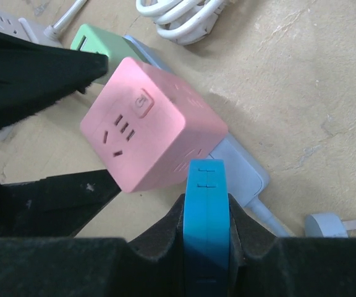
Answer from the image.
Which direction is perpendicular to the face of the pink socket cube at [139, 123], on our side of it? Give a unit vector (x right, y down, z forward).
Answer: (-0.51, 0.00, -0.86)
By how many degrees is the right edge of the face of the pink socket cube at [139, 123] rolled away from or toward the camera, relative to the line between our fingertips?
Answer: toward the camera by 24 degrees
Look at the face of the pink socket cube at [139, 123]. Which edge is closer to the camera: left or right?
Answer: the right edge
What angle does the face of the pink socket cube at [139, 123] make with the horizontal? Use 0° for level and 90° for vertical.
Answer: 0 degrees
